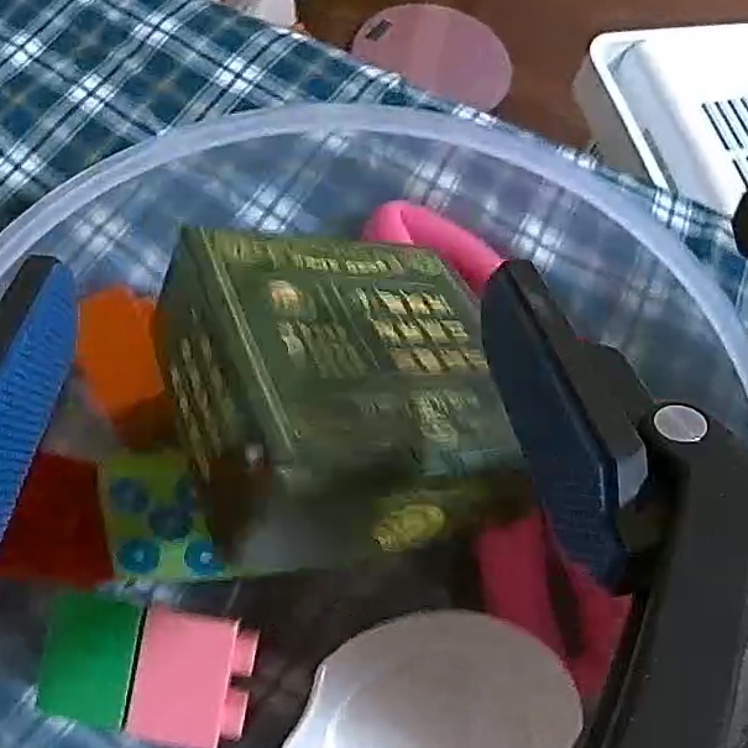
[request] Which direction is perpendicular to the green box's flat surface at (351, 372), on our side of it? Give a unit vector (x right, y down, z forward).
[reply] (0.38, -0.60, -0.70)
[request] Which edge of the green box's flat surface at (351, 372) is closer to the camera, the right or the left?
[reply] The left edge.
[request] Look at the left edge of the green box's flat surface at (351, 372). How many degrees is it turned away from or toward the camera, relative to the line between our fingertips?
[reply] 17 degrees toward the camera.
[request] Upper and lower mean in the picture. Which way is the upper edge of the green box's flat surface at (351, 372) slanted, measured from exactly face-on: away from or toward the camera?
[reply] Away from the camera.
